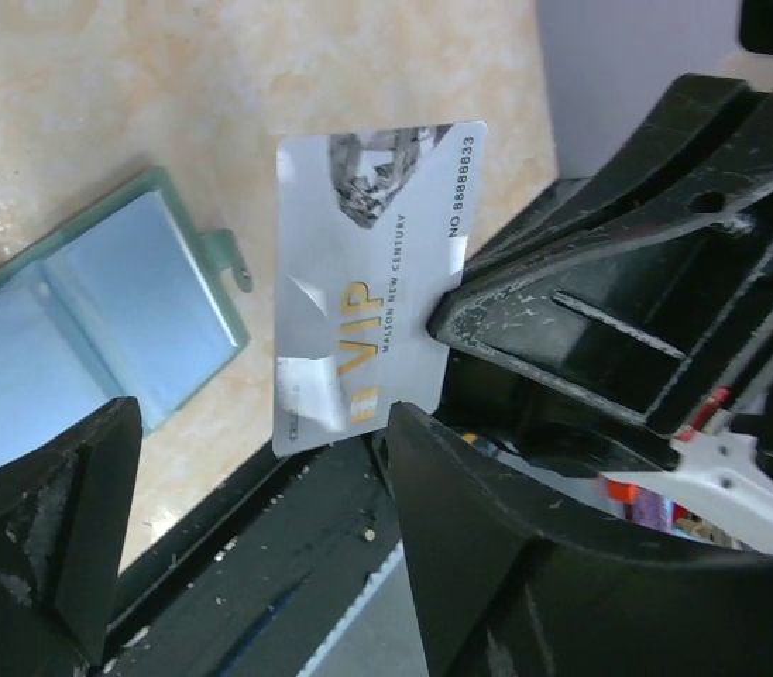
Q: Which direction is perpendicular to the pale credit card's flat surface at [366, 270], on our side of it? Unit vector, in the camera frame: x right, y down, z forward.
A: x=0.53, y=0.48, z=-0.70
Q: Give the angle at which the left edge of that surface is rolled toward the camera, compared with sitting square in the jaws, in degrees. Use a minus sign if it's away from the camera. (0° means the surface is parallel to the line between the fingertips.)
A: 22
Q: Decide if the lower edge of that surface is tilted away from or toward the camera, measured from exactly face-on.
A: Away.
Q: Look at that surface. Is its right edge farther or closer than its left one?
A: Farther.
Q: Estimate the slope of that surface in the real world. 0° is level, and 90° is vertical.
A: 28 degrees.
